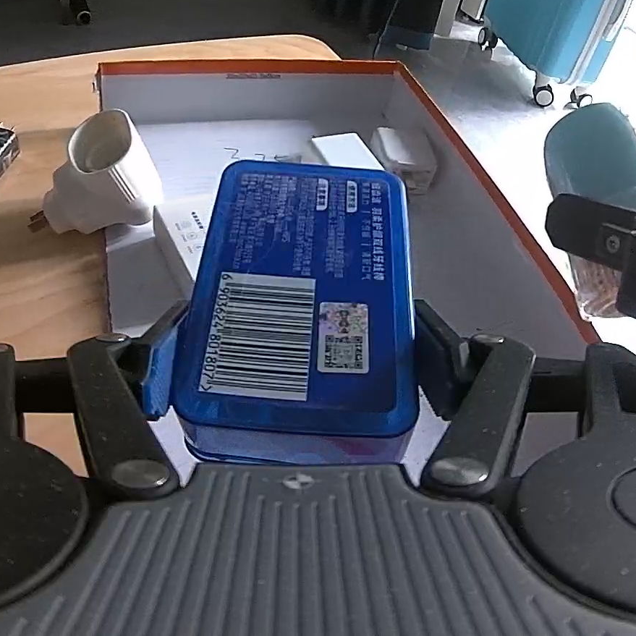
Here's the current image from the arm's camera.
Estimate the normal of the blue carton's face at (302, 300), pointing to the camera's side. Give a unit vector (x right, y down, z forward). x=0.06, y=-0.52, z=-0.85
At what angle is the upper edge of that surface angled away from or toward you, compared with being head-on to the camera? Away from me by 33 deg.
